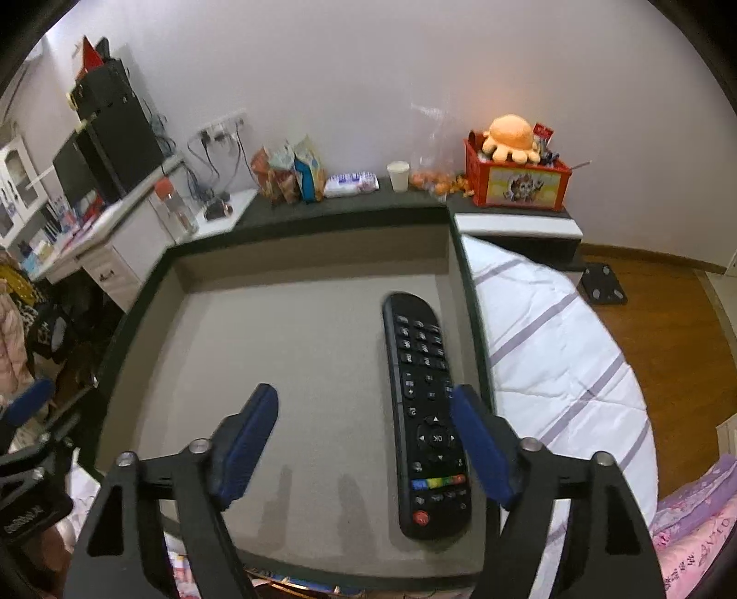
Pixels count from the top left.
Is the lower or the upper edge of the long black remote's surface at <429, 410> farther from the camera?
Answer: The upper edge
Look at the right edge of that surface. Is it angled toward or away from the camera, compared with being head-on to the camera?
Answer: Away from the camera
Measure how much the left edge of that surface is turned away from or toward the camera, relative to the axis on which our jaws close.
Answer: 12 degrees toward the camera
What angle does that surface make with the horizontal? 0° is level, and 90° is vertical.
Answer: 22 degrees
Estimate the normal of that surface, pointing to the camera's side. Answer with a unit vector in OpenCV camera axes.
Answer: (0.23, -0.64, -0.73)
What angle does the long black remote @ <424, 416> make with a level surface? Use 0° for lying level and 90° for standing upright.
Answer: 1 degree
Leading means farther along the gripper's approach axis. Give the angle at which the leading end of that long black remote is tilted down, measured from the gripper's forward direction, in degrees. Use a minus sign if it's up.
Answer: -38
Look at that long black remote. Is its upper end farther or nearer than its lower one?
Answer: Farther
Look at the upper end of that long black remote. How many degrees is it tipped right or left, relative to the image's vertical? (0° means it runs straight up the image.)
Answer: 7 degrees left
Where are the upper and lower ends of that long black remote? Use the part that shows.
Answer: <404, 290> and <437, 541>
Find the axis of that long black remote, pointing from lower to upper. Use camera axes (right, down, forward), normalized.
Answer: (-0.06, -0.76, 0.65)
